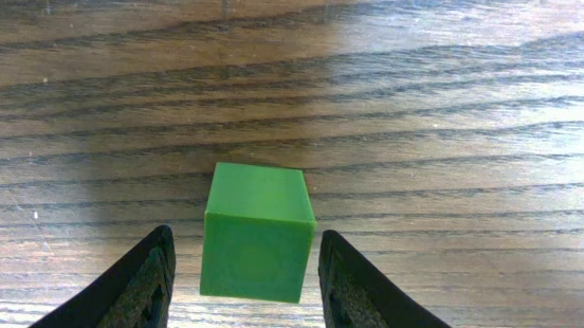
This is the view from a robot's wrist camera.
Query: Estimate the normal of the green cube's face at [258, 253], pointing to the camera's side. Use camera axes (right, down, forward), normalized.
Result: x=0.10, y=0.35, z=-0.93
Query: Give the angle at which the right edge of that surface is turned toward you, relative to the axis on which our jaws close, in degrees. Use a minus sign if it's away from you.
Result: -3
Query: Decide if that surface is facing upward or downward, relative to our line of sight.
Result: down
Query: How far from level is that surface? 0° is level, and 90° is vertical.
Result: 6 deg
